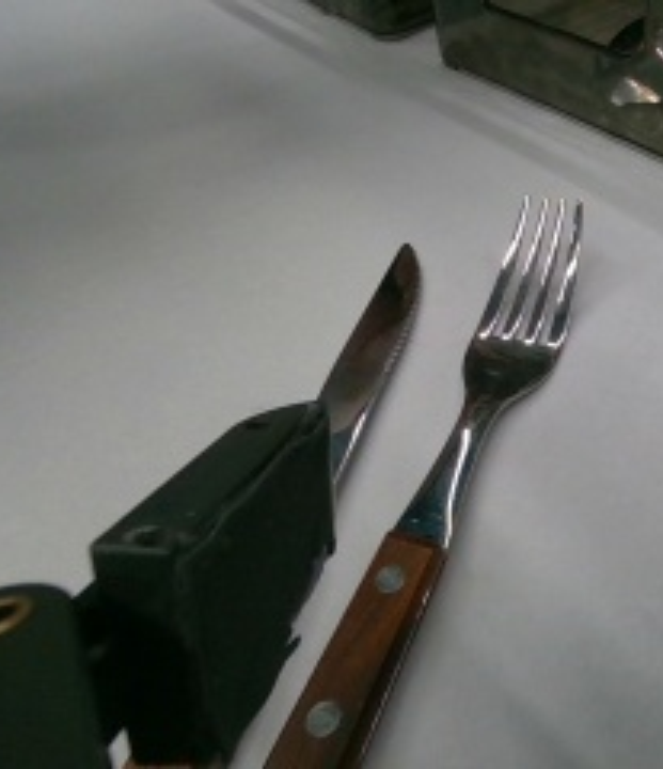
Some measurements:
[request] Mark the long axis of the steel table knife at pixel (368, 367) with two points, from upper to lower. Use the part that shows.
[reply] (414, 247) and (321, 489)
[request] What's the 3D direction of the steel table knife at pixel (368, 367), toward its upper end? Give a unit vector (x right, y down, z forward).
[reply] (0.30, -0.75, 0.59)
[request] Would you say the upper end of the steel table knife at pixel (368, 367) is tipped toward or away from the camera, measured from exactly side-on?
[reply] Away.
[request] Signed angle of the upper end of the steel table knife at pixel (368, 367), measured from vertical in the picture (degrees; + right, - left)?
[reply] 21
